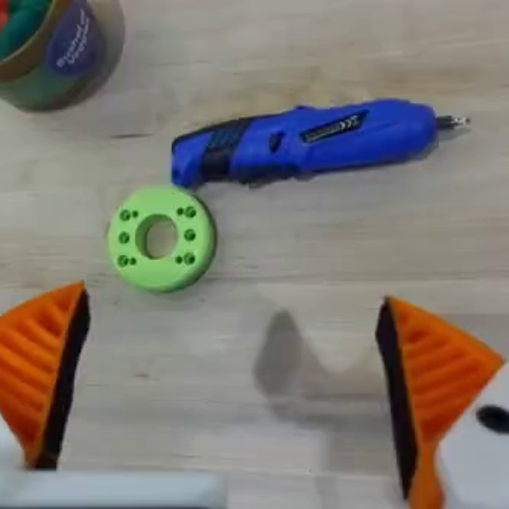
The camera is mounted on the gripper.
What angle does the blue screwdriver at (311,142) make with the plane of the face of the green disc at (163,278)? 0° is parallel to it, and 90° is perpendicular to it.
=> 1°
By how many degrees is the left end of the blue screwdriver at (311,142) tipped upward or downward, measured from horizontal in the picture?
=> Downward by 8°
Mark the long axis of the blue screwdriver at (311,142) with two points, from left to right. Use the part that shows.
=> (169,163) and (468,119)
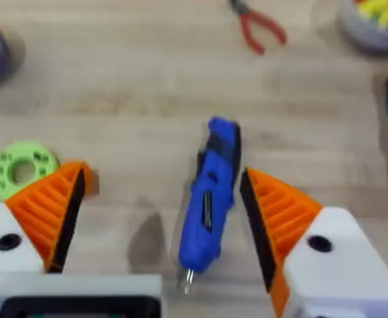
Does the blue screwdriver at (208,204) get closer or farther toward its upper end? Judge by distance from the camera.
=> Farther
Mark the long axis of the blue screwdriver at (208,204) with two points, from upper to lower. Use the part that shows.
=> (230,120) and (185,293)
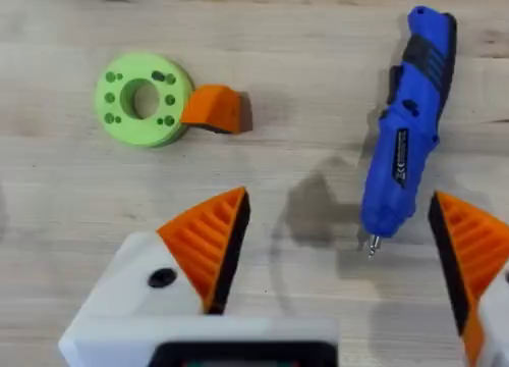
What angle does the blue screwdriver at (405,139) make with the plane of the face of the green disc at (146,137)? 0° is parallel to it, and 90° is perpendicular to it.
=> 3°
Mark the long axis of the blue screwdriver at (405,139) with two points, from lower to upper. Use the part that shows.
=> (372,257) and (442,10)
